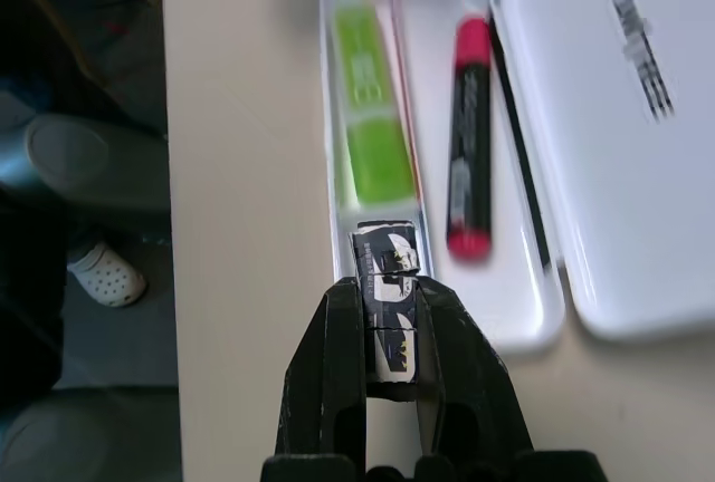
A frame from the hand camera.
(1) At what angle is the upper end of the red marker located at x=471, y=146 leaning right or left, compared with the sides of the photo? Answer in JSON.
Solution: {"direction": "right", "degrees": 2}
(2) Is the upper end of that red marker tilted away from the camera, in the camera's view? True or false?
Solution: true
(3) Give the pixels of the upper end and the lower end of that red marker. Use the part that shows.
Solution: x=476, y=18 and x=467, y=260
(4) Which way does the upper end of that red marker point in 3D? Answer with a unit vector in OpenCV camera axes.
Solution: x=0.11, y=-0.92, z=0.36
